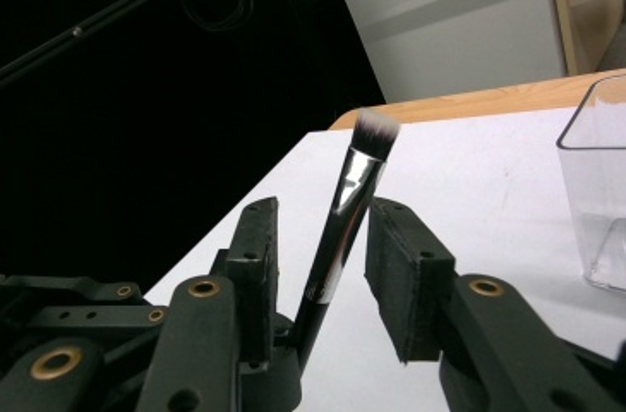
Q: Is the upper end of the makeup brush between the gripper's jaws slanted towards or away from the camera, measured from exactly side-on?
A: towards
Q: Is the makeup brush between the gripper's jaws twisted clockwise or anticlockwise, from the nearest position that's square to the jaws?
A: clockwise
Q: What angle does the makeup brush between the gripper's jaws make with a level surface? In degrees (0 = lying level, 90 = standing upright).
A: 46 degrees
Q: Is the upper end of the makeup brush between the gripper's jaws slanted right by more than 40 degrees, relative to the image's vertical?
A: no
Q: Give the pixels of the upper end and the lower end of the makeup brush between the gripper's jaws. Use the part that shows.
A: <384, 113> and <290, 367>
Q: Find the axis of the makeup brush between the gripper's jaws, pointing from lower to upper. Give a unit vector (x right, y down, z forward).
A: (0.27, -0.86, -0.43)
